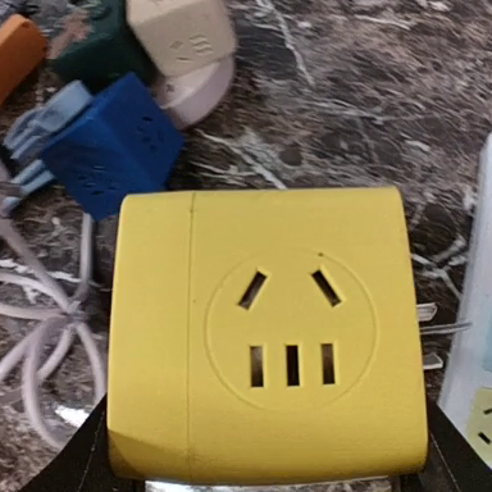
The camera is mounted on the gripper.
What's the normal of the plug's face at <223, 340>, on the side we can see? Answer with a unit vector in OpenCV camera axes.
(-0.06, -0.30, -0.95)
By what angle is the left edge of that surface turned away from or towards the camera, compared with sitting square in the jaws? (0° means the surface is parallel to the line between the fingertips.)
1 deg towards
